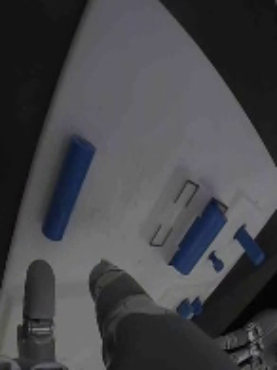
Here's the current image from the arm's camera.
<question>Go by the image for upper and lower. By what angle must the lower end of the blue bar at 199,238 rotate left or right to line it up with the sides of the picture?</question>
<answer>Turn it right by 36 degrees.</answer>
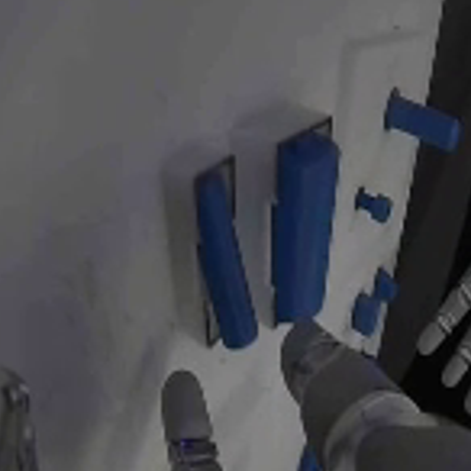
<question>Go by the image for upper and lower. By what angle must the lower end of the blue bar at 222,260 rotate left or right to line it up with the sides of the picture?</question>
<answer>Turn it left by 10 degrees.</answer>
